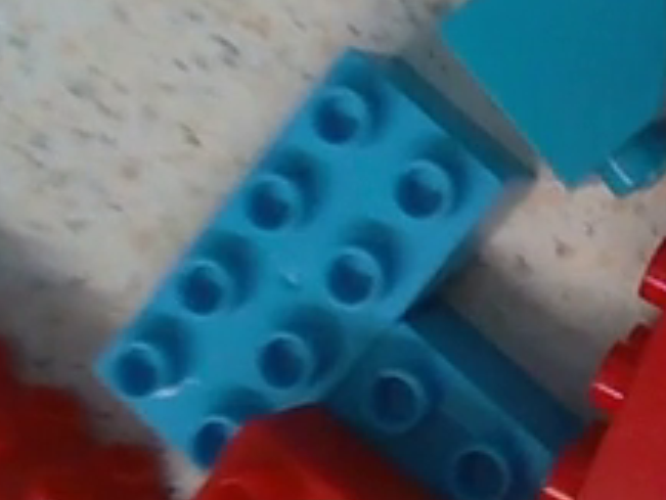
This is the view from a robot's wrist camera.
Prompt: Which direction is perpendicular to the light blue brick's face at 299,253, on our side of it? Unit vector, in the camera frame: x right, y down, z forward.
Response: [-0.39, 0.09, -0.92]

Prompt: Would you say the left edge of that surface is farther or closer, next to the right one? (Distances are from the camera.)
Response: farther

